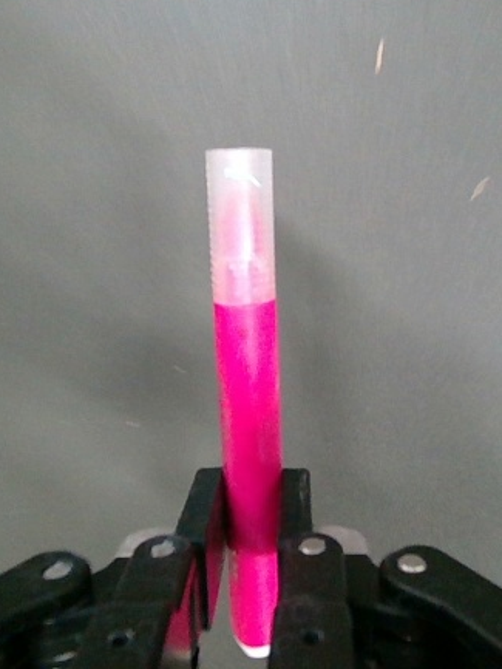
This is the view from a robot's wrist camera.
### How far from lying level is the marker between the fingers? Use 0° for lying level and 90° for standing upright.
2°.

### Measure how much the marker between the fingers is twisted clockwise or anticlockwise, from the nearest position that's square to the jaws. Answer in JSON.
{"direction": "anticlockwise", "degrees": 1}

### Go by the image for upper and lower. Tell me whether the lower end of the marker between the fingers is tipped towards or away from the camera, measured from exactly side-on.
Away.

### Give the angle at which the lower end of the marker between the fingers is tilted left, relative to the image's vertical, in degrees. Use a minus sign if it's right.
-3

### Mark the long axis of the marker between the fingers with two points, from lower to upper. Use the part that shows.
(260, 657) and (237, 148)

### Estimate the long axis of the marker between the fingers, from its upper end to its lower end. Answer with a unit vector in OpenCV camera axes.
(0.04, 0.98, 0.22)

